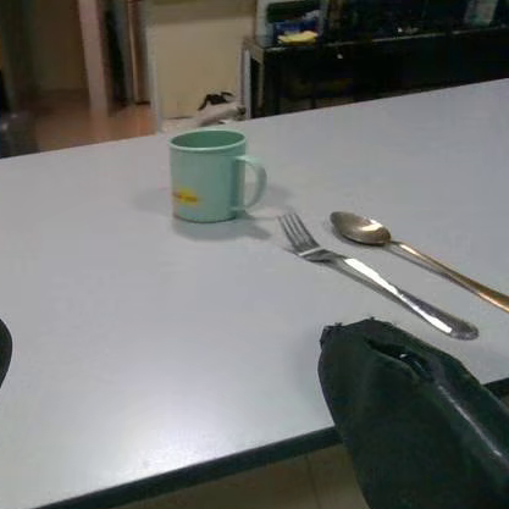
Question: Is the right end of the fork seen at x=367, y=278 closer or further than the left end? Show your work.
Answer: Ends: right x=477, y=337; left x=274, y=227
Axis, left to right (right, down, forward): [0.63, 0.41, -0.66]
Result: closer

